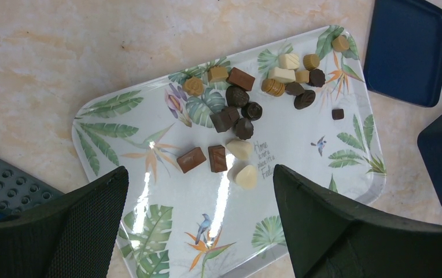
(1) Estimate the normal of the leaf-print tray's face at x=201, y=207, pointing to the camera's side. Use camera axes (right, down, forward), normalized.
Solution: [0.37, 0.04, -0.93]
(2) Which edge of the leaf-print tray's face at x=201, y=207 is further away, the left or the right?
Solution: right
